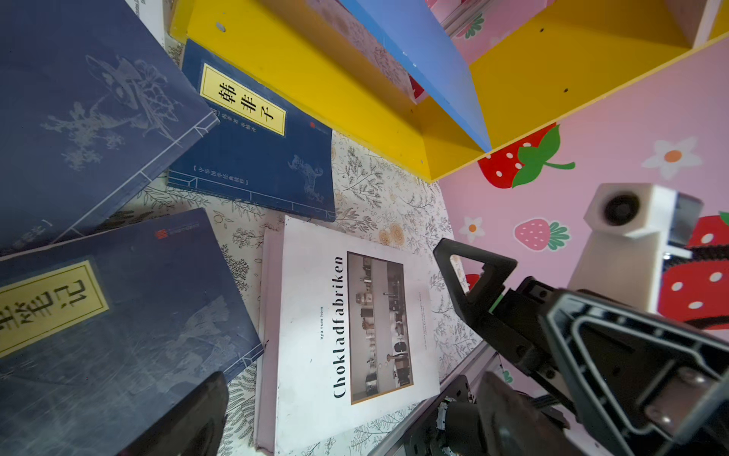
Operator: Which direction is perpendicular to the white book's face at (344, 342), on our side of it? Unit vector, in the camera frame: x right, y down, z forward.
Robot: (0.74, -0.26, -0.62)
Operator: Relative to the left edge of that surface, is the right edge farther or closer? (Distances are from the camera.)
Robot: Farther
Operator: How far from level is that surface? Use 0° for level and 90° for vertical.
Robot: 3 degrees
